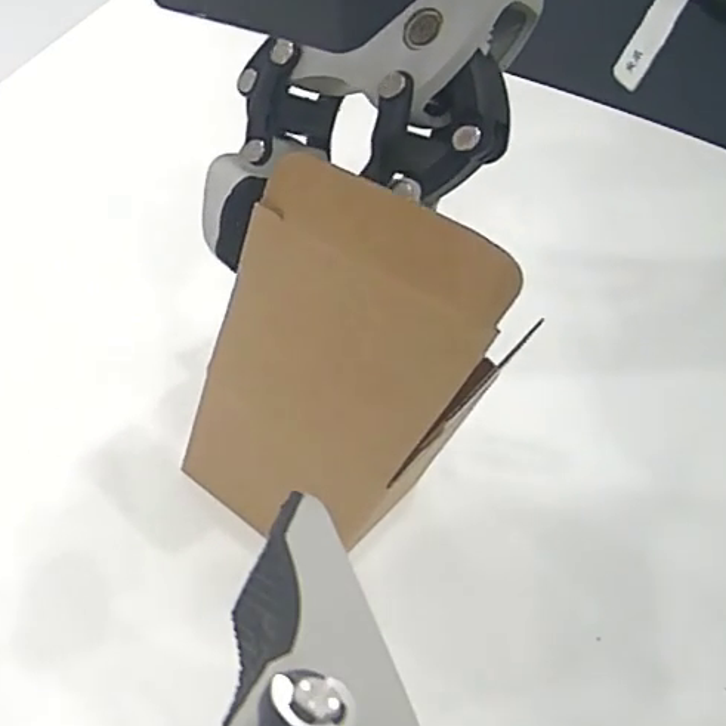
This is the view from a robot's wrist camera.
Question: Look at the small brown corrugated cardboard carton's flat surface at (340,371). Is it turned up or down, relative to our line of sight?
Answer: Down.

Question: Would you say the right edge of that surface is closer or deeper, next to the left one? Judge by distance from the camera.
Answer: Closer.

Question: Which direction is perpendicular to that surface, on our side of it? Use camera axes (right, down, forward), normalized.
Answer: (-0.51, 0.48, -0.71)

